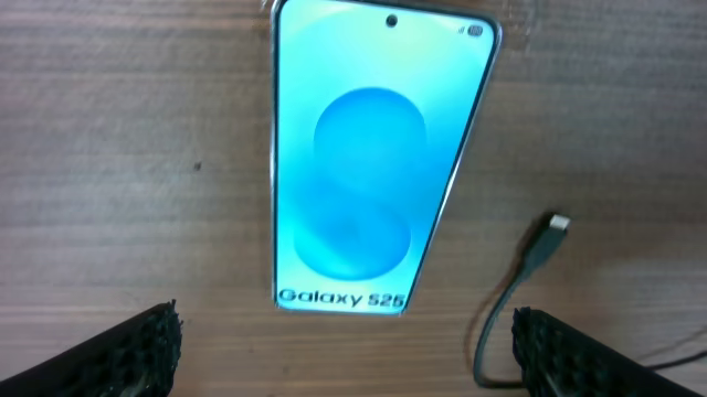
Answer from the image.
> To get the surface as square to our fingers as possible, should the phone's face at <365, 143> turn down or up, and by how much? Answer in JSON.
{"turn": "up", "degrees": 10}
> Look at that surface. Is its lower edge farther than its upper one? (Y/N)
Y
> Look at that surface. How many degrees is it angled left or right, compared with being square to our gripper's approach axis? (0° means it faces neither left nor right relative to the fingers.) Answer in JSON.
{"direction": "right", "degrees": 3}
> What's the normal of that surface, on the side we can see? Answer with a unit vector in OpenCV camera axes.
(0.04, 0.59, -0.81)
